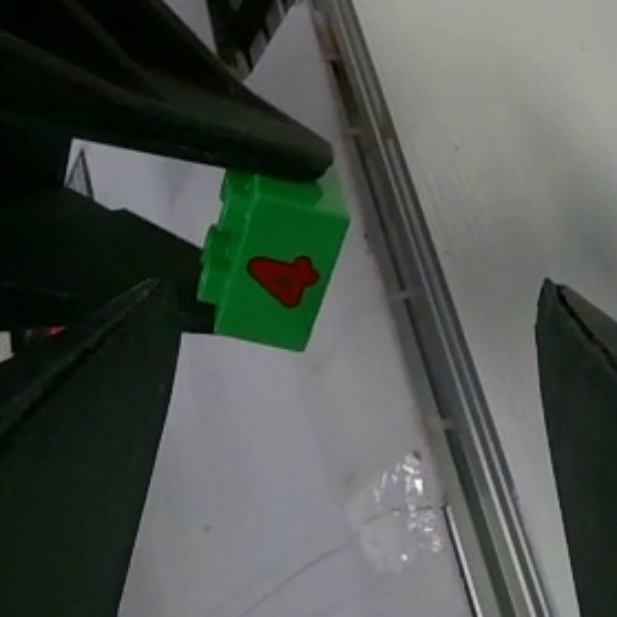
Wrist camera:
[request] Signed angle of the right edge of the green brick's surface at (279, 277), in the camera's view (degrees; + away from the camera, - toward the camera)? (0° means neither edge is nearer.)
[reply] 2
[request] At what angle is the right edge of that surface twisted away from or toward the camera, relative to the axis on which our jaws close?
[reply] away from the camera by 9 degrees
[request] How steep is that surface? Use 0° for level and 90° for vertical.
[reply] 69 degrees
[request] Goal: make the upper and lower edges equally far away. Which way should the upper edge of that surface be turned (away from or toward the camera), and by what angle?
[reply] turn it away from the camera by 27 degrees
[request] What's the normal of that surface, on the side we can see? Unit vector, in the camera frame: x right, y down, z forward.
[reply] [0.06, 0.49, -0.87]
